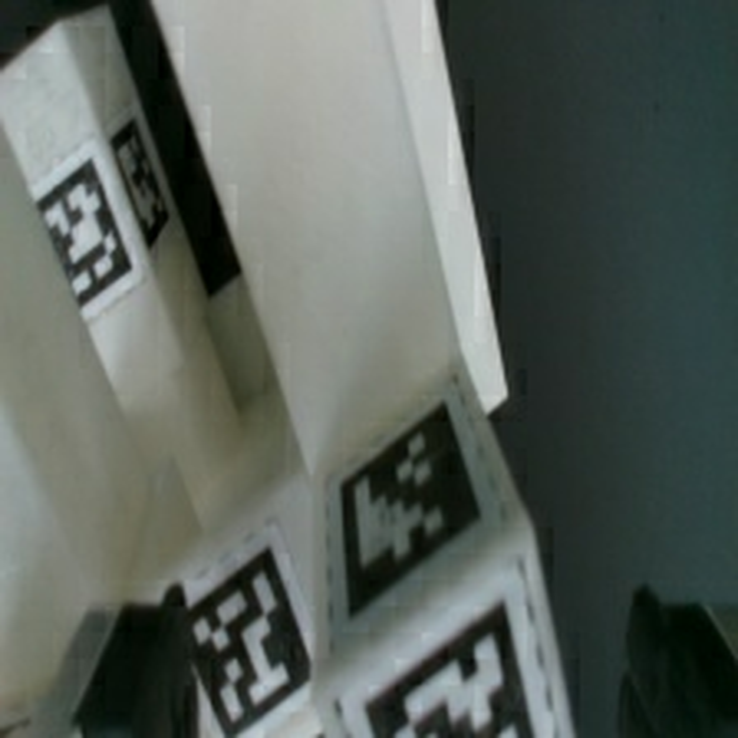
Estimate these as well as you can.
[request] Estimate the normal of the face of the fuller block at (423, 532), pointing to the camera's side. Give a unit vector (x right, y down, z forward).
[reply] [-0.40, -0.79, -0.47]
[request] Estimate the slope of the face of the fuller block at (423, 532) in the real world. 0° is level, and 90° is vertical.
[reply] 86 degrees
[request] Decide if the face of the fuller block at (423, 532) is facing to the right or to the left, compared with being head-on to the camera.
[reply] To the left
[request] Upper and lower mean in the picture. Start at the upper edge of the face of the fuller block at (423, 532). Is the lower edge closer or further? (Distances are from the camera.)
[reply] Closer
